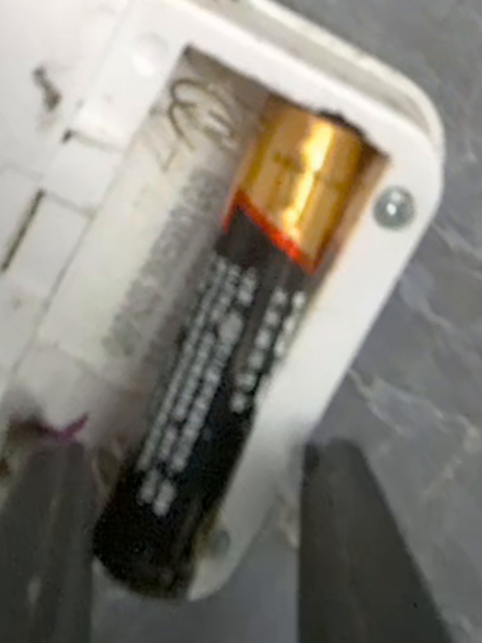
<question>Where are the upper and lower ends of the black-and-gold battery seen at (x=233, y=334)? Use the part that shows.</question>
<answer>(x=324, y=114) and (x=129, y=587)</answer>
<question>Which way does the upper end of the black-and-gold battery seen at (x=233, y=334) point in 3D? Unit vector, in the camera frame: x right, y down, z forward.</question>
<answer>(0.41, -0.87, -0.27)</answer>
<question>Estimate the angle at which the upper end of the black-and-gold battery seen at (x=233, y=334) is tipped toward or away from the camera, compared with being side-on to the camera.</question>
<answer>toward the camera by 17 degrees</answer>
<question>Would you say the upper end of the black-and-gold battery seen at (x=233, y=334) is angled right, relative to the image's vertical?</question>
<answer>yes</answer>
